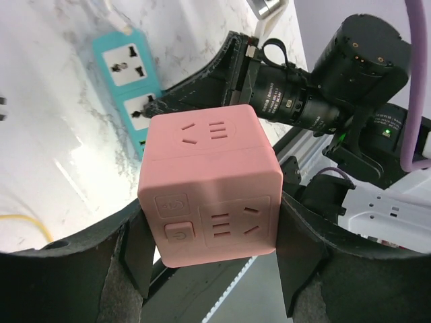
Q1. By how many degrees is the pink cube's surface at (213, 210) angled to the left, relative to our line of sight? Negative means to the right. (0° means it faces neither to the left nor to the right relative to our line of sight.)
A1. -7

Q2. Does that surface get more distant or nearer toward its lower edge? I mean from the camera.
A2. More distant.

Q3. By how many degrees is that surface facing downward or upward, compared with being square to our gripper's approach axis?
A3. Up by 20°.

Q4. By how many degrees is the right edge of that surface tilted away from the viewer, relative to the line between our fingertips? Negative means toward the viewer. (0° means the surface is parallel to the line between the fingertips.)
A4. 6

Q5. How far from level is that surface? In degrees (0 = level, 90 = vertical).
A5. 43°.

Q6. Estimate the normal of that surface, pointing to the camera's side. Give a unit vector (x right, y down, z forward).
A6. x=0.09, y=0.50, z=-0.86

